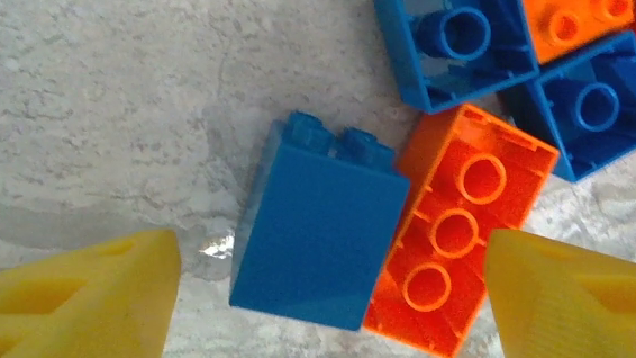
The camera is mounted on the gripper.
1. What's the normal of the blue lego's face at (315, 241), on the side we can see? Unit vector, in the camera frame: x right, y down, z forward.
[0.18, 0.32, -0.93]
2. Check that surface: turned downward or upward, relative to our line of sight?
Down.
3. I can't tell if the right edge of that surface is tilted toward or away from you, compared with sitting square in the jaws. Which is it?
Away.
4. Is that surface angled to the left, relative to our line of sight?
No.
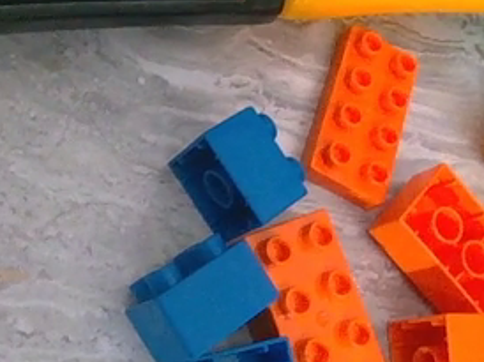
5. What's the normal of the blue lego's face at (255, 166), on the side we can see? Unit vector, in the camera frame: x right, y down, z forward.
[0.40, -0.25, -0.88]
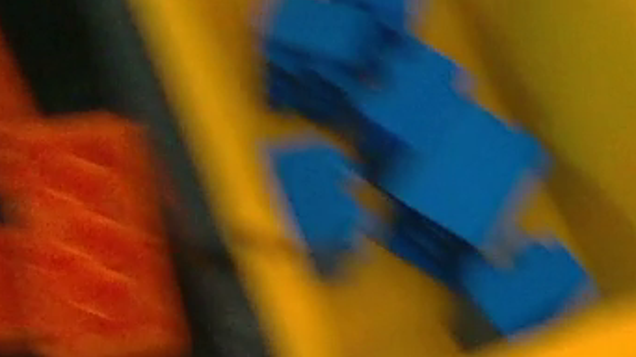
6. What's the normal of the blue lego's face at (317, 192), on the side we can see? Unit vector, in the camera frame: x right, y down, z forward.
[0.05, -0.52, -0.85]
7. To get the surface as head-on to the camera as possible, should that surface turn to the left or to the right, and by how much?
Turn it left by 3 degrees.
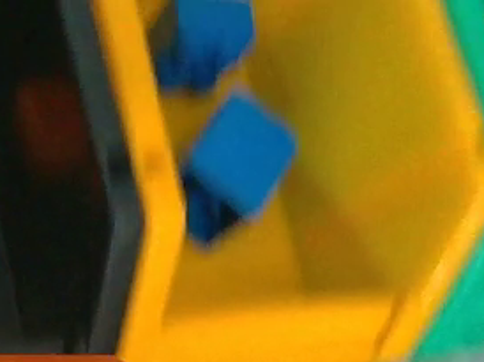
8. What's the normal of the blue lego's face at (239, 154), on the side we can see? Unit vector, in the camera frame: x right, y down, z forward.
[0.53, -0.44, -0.72]
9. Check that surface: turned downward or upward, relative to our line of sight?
Up.
